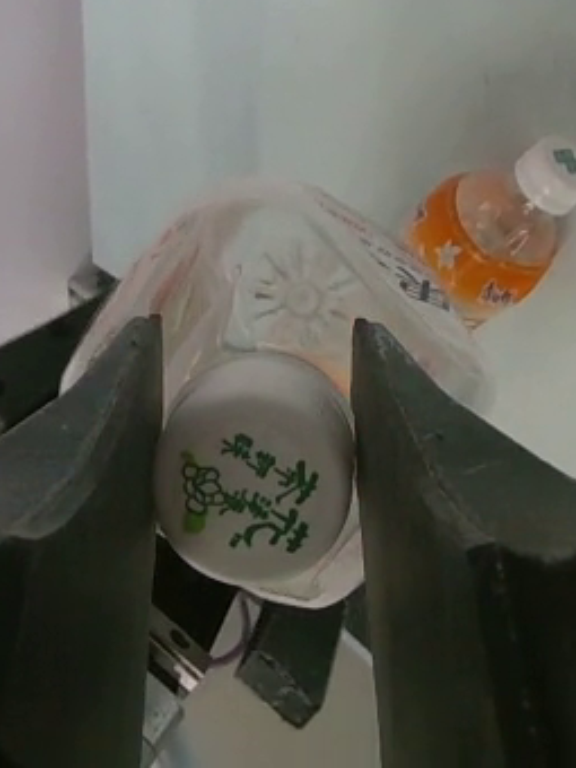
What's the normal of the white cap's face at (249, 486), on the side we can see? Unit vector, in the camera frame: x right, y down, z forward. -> (0.04, 0.11, -0.99)
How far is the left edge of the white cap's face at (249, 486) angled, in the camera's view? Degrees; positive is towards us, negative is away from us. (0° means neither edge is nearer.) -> 0
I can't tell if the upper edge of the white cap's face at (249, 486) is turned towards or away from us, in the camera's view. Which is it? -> Towards us.
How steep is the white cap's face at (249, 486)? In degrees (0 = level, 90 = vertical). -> 57°.
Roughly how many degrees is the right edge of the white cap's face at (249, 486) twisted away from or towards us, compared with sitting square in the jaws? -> Away from us by 2°.
